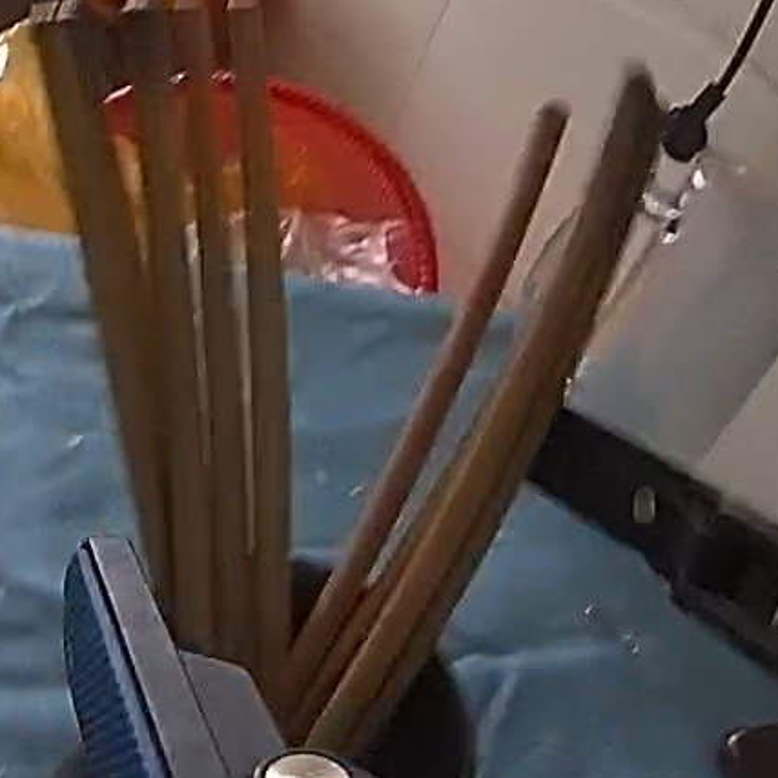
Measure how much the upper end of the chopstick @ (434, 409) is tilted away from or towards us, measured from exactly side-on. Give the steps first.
Ends: upper (554, 102); lower (284, 702)
Axis, lower to upper (right, down, forward): [0.42, -0.90, 0.08]
Result: 5° away from us

